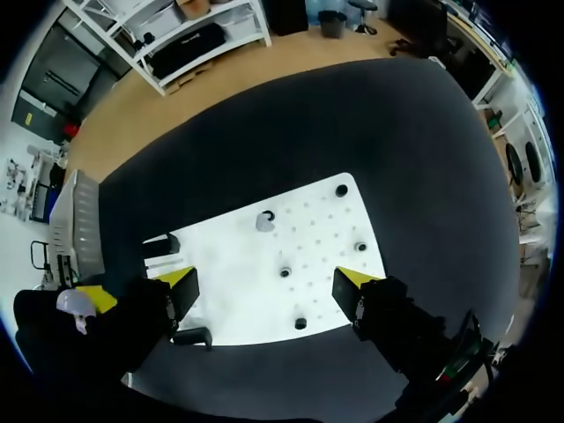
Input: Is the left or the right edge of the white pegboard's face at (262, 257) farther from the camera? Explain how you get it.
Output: Normal (right, down, forward): (-0.14, -0.16, -0.98)
Result: Left
